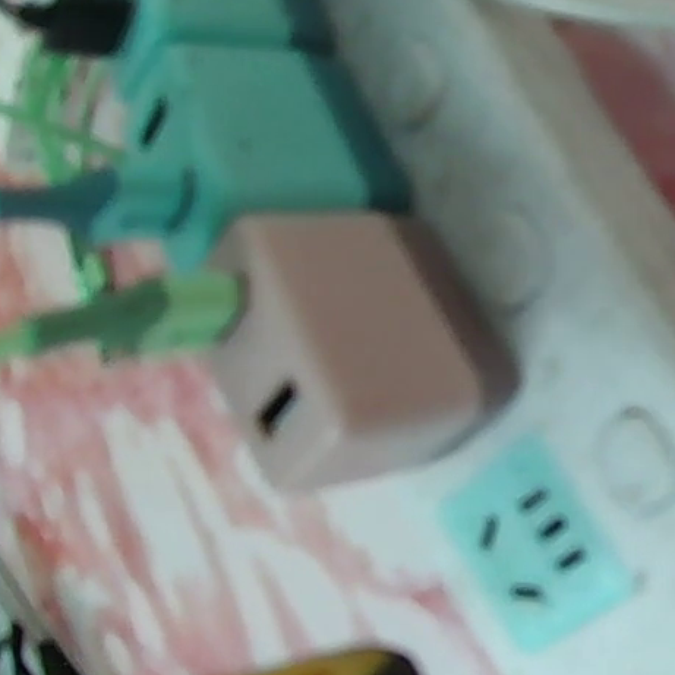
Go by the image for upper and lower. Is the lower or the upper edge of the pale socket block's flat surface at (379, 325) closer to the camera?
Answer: lower
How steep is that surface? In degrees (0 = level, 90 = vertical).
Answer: 90 degrees
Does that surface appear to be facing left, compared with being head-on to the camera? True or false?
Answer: false
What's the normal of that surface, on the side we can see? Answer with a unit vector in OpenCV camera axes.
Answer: (0.48, -0.54, -0.69)
